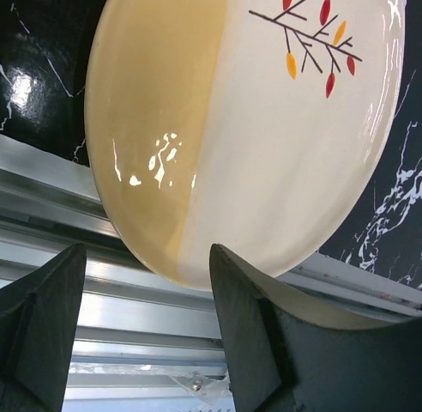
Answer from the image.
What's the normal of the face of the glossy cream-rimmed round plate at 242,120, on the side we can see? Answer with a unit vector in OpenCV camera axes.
x=0.57, y=0.32, z=-0.75
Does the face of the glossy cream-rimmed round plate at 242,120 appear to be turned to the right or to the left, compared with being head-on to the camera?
Right.
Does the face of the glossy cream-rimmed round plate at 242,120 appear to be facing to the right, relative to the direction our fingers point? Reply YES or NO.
YES
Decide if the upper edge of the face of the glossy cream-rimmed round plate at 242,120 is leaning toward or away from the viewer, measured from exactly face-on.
Toward.
